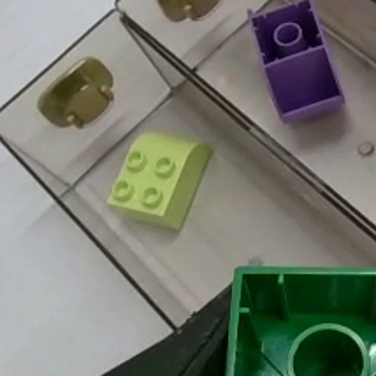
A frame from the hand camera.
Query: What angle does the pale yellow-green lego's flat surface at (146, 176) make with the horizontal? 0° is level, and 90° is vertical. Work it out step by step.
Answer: Normal (right, down, forward): [-0.38, -0.42, -0.82]
Up: [-0.38, -0.42, -0.83]
Result: 0 deg
